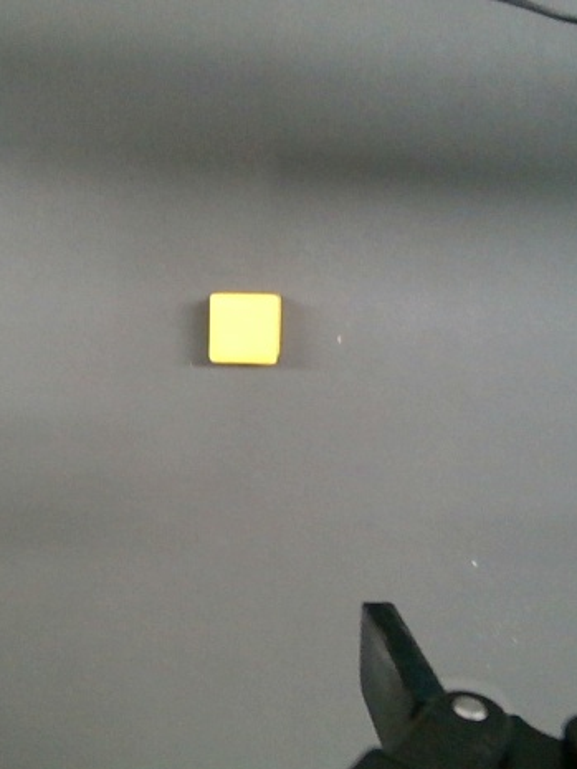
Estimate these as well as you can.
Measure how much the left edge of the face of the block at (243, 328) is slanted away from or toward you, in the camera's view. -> 0°.
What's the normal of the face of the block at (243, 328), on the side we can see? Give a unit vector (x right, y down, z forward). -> [0.07, 0.15, -0.99]
